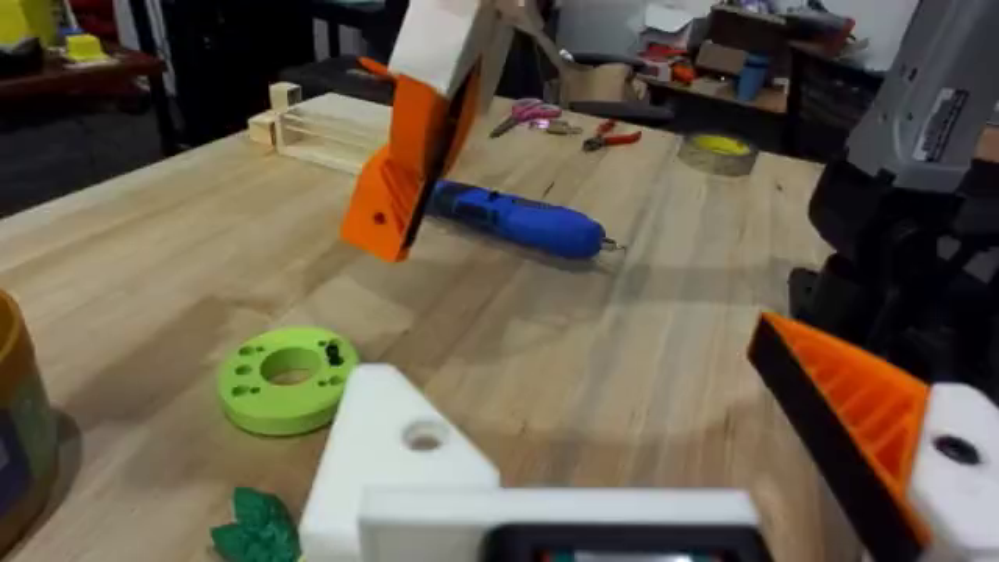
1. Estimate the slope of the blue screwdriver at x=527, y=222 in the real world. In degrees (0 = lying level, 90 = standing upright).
1°
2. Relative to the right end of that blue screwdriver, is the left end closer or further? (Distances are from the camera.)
further
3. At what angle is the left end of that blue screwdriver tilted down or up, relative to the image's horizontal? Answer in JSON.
{"direction": "up", "degrees": 16}
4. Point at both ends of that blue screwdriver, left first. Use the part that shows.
x=431, y=194 and x=623, y=250
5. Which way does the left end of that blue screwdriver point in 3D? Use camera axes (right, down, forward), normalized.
[-0.89, -0.30, 0.33]
